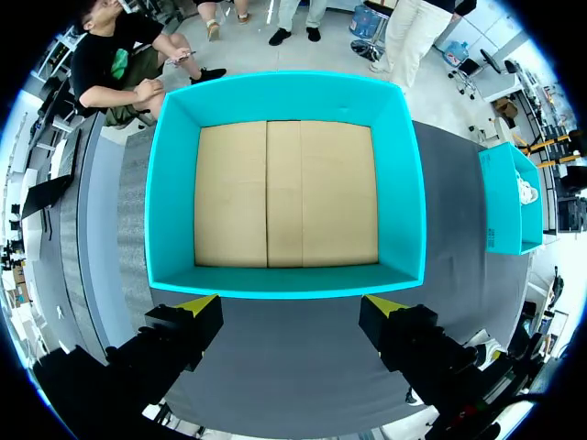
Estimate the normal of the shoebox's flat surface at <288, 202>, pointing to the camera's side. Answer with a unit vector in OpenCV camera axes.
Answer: x=0.02, y=-0.03, z=-1.00
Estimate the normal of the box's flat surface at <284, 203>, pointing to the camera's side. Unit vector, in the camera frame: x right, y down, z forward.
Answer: x=0.02, y=-0.03, z=-1.00
